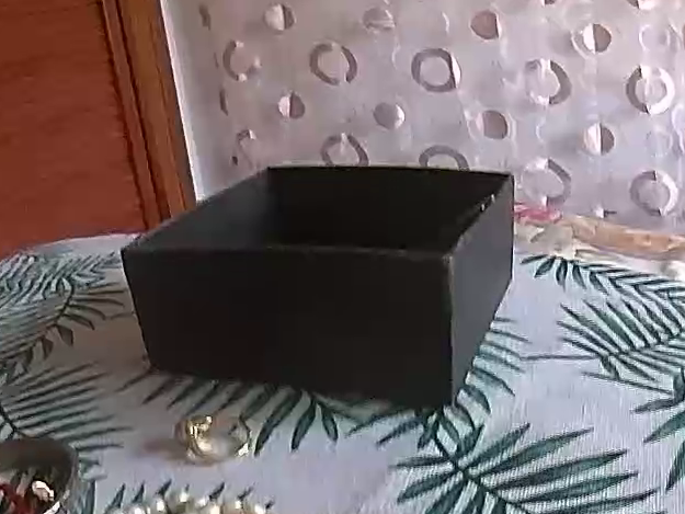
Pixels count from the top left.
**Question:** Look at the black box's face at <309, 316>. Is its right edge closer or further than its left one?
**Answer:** Closer.

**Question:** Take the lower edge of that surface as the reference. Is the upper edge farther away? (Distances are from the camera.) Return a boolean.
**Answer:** False

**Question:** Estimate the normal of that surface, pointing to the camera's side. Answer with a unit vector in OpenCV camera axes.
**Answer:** x=-0.37, y=0.36, z=-0.86

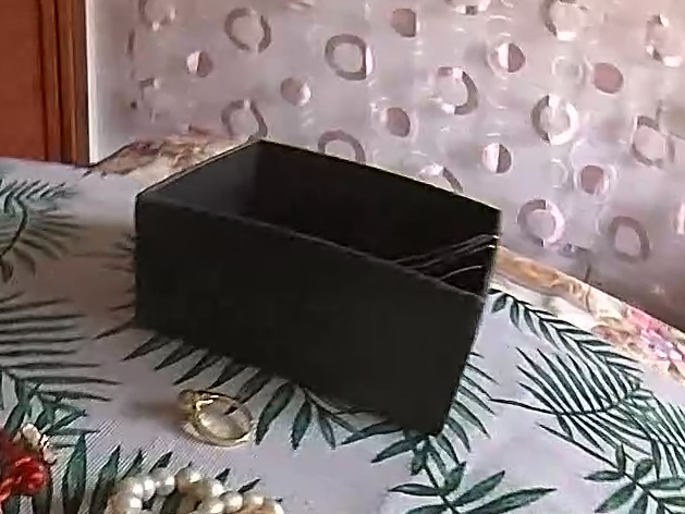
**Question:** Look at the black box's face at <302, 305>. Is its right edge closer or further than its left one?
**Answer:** Closer.

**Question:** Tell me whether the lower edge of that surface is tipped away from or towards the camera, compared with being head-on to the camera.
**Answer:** Away.

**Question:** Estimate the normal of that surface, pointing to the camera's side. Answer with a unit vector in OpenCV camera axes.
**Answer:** x=-0.28, y=0.31, z=-0.91

